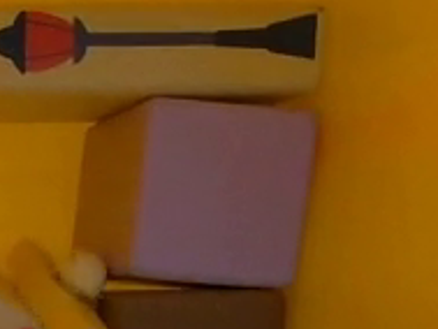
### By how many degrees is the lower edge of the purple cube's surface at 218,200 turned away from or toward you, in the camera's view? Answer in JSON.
{"direction": "toward", "degrees": 3}

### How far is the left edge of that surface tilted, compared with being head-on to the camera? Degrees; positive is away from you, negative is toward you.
-32

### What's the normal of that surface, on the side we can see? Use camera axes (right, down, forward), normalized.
x=0.53, y=-0.07, z=-0.85

